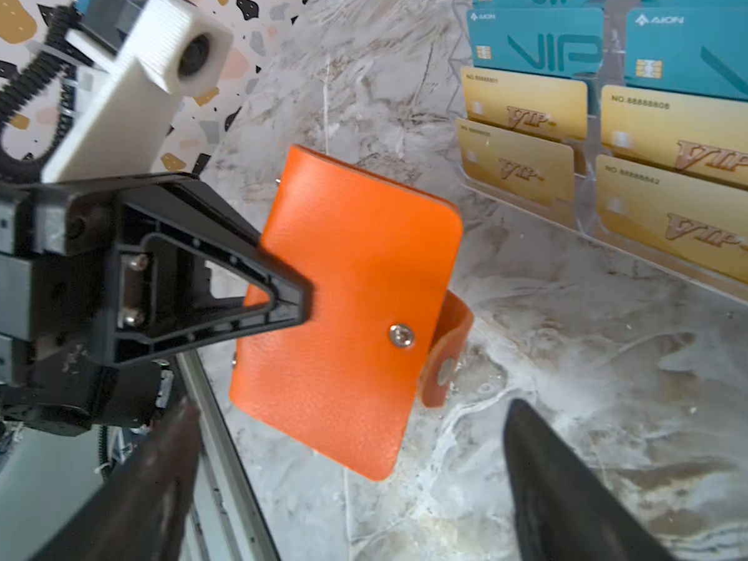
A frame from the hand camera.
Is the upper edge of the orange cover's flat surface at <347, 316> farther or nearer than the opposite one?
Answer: Nearer
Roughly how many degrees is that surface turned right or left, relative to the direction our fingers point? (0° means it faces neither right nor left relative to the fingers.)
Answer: 19 degrees left
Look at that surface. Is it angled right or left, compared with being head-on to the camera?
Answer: Left
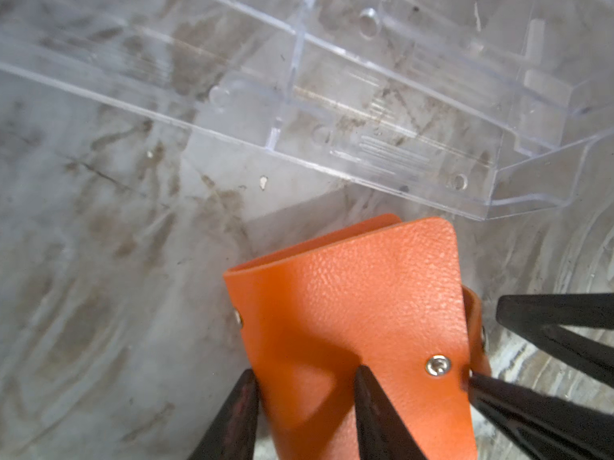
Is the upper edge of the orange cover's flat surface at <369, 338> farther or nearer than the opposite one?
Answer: Nearer
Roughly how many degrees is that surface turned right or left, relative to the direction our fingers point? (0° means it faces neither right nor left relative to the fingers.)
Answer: 8 degrees right
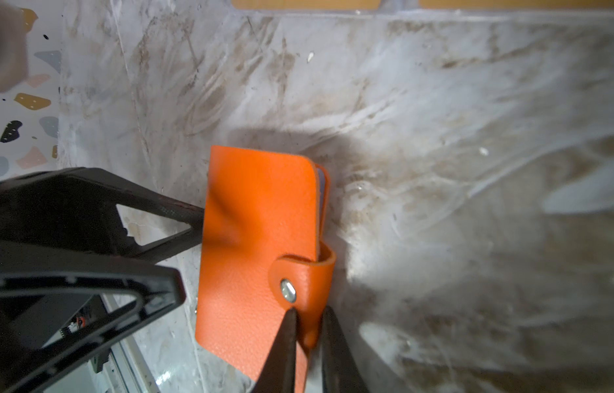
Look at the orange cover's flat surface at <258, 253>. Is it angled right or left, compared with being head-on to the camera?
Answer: Left
